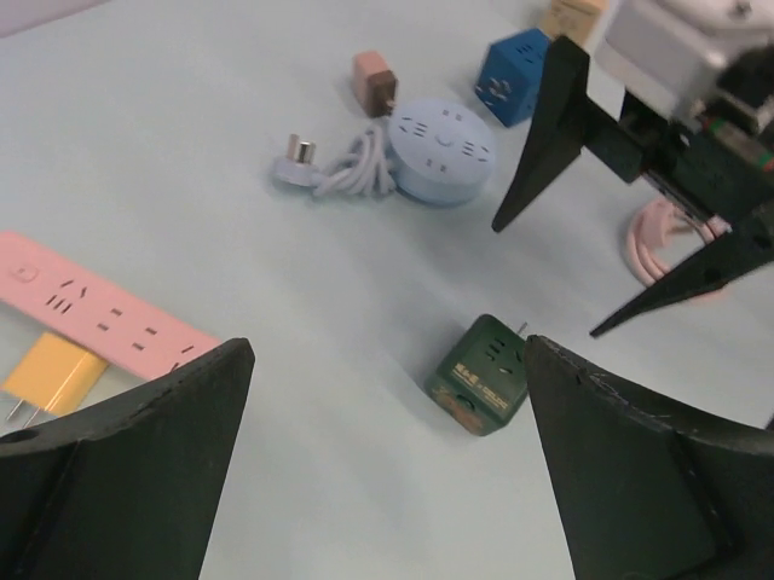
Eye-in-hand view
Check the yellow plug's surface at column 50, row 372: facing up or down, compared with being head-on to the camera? Up
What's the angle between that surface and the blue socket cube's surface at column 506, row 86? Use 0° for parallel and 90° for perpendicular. 87 deg
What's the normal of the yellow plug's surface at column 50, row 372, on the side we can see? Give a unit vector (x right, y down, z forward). (0.12, -0.42, -0.90)
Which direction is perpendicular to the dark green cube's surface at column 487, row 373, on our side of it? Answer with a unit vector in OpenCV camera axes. (0.09, -0.40, -0.91)
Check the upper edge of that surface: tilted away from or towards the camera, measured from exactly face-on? Away
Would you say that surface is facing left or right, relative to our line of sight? Right
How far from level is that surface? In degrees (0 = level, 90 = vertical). 2 deg
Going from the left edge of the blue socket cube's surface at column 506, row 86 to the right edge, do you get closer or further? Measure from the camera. Closer
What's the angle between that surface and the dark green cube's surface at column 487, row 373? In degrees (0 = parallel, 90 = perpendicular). 85 deg
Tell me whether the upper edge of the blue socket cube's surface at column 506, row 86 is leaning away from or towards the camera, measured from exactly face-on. Towards
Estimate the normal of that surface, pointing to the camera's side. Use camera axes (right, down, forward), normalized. (-0.78, 0.49, -0.39)
